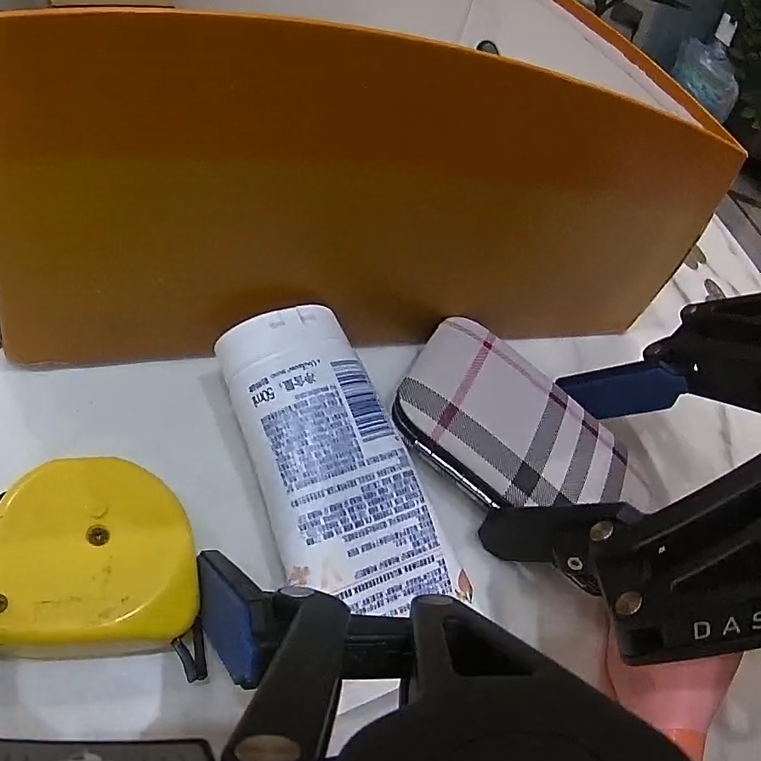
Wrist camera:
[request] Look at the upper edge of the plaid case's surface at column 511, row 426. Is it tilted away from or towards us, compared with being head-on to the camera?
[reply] away
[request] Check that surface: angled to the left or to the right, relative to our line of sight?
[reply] right
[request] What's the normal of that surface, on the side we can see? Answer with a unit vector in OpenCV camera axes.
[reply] x=0.35, y=-0.59, z=-0.73
